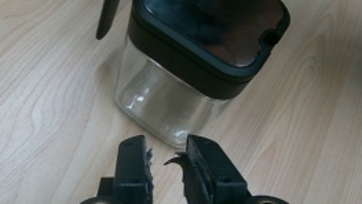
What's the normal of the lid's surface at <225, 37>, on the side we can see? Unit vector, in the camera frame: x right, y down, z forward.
(0.29, -0.53, -0.80)
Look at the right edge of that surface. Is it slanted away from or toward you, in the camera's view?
away
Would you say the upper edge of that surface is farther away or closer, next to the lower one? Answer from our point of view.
farther away
